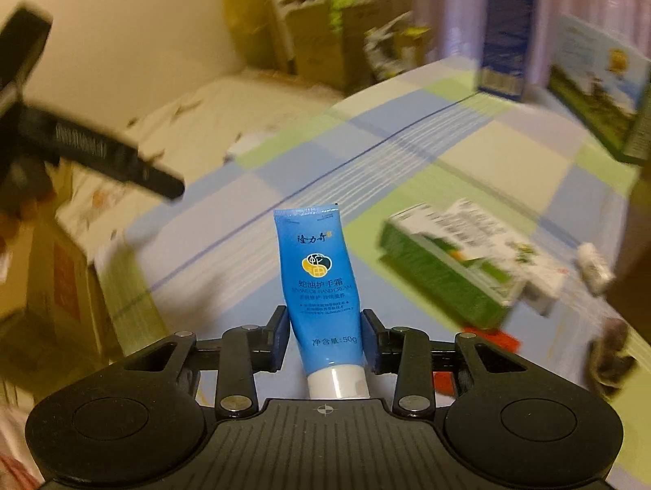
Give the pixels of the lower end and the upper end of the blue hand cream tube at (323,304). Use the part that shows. (338,403) and (308,204)
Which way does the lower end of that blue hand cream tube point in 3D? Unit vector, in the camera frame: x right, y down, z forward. [0.15, 0.96, -0.22]
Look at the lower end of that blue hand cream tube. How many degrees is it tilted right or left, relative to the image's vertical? right by 9 deg
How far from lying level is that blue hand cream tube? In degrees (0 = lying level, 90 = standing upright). 26 deg
